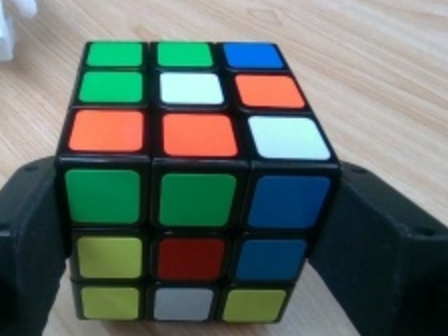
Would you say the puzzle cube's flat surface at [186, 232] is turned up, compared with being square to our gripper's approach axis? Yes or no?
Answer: no
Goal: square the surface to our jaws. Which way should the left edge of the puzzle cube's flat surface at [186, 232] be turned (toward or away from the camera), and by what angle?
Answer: turn it toward the camera by 1 deg
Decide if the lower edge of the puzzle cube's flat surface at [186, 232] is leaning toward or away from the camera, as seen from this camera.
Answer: away
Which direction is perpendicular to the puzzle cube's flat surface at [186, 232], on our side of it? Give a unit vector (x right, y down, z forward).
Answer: (0.13, 0.61, -0.78)
